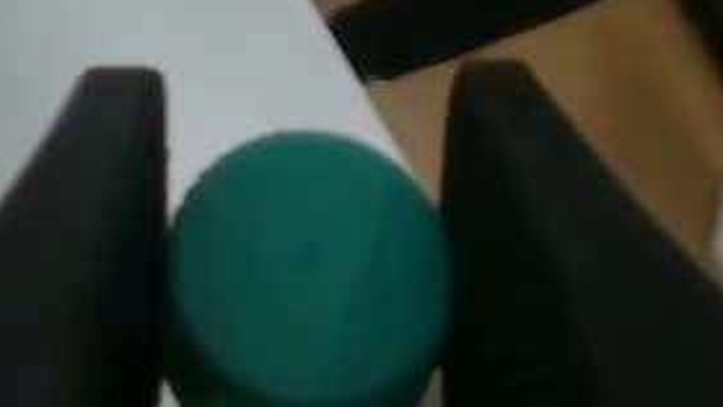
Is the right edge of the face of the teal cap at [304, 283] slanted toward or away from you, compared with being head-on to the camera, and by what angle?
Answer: 10° away from me
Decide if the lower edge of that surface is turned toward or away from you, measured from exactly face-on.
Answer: toward me
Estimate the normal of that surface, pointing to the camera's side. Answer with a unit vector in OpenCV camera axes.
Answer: [0.18, -0.57, -0.81]
